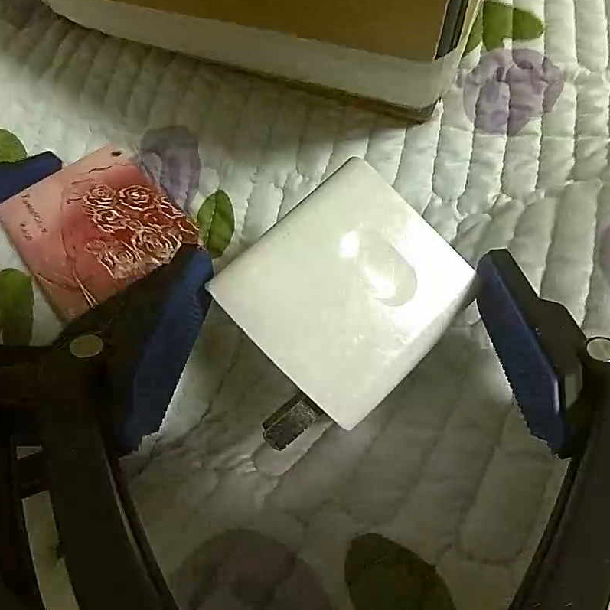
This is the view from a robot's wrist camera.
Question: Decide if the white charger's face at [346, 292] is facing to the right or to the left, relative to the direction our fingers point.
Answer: To the right

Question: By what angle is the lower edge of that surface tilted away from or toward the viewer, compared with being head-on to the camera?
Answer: 4° toward the viewer

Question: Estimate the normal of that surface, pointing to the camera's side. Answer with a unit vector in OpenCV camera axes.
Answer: x=0.04, y=-0.04, z=-1.00

